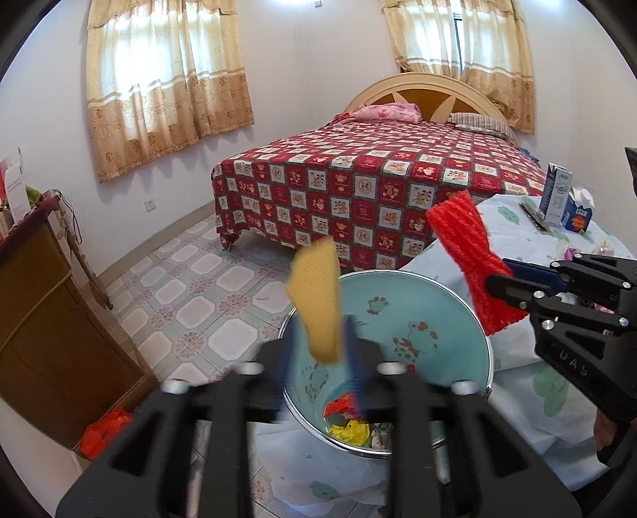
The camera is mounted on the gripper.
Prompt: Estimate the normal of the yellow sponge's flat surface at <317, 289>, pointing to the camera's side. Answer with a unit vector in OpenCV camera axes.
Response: [-0.18, -0.67, -0.72]

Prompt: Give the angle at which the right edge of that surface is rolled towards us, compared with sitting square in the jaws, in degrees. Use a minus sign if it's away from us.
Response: 11

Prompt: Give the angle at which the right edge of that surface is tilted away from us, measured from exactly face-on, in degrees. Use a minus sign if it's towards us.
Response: -13

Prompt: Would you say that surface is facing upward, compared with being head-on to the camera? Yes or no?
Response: yes

